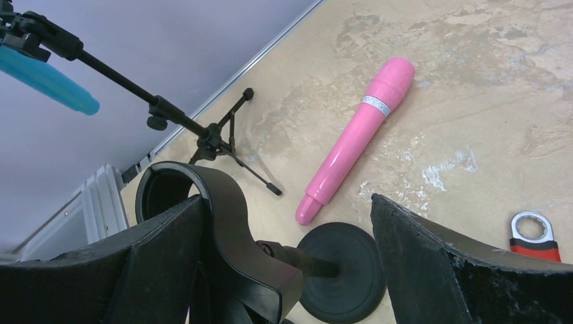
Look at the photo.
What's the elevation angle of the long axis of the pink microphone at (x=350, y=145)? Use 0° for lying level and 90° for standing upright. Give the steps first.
Ends: upper (x=406, y=59); lower (x=298, y=222)
Axis, lower to upper (right, down, forward): [0.55, -0.83, -0.01]
Up: [-0.43, -0.36, -0.83]
Result: 4°

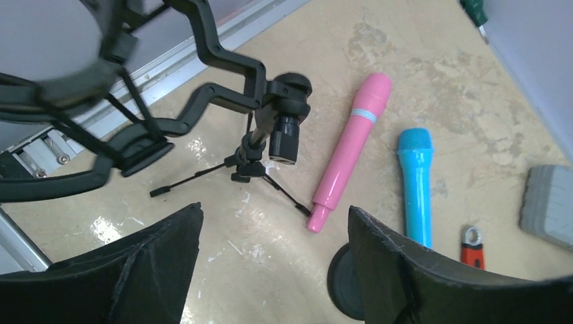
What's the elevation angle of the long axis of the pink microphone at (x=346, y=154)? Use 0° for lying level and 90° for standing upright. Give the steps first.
Ends: upper (x=382, y=73); lower (x=312, y=231)
Axis, lower to upper (right, down, forward): [0.42, -0.90, 0.12]
Up: [0.23, -0.10, -0.97]
Result: 4°

